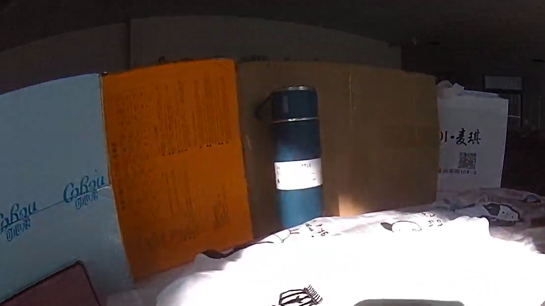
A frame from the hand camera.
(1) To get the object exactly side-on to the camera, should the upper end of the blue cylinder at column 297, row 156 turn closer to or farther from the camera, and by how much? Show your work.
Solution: Ends: upper column 294, row 86; lower column 302, row 226
Axis, lower to upper (right, down, forward): x=-0.09, y=-0.99, z=-0.05
Result: Turn it farther from the camera by 4°
